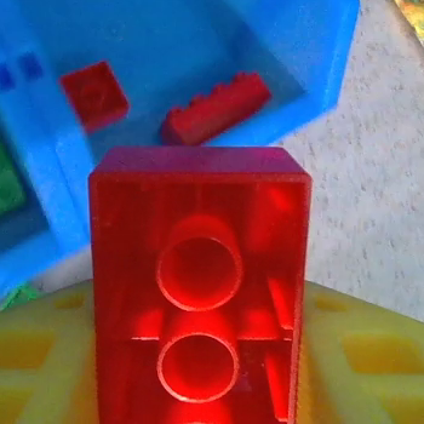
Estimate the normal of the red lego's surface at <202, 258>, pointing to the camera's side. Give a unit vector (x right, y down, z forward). [0.07, 0.24, -0.97]
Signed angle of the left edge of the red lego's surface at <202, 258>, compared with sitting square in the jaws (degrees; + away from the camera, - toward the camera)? -3
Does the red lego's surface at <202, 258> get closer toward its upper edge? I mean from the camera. yes
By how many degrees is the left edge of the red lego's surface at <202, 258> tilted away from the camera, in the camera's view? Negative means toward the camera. -3
